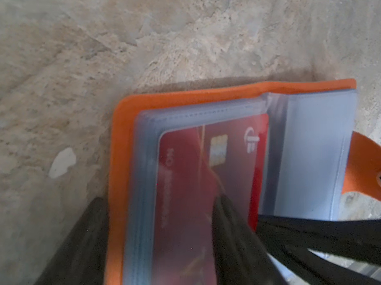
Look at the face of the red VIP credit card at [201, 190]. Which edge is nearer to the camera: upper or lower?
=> the upper edge
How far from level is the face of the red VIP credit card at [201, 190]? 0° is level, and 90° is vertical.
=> 3°
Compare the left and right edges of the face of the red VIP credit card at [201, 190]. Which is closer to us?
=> the left edge
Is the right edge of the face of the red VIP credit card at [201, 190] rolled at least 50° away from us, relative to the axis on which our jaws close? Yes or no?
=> no
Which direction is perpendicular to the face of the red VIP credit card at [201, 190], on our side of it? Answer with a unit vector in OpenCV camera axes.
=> [0.58, 0.37, -0.73]
